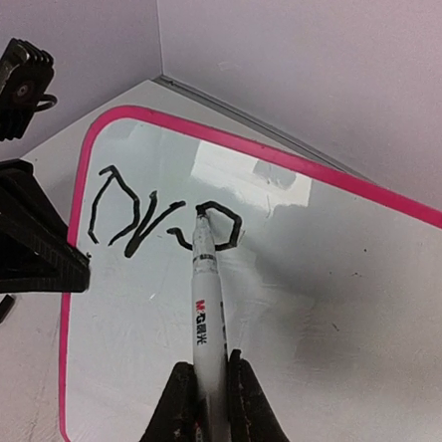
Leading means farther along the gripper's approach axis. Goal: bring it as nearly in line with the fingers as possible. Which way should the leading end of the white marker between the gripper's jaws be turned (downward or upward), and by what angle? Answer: Turn it 12° downward.
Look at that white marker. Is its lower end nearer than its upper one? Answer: Yes.
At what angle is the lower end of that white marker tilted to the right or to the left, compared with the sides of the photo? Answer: 3° to the right.
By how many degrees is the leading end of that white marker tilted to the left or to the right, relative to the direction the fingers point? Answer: 3° to the left.
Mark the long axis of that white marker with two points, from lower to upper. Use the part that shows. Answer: 216,441 and 201,210
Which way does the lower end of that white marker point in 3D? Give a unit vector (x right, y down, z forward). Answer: (0.08, 0.66, -0.75)
